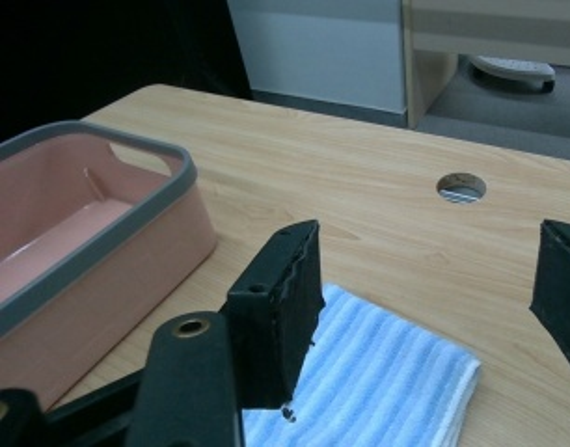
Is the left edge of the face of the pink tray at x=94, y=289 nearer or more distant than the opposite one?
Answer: Nearer.
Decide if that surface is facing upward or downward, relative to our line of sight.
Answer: Down.
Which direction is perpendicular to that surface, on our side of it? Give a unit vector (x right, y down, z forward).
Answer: [0.81, 0.31, -0.50]
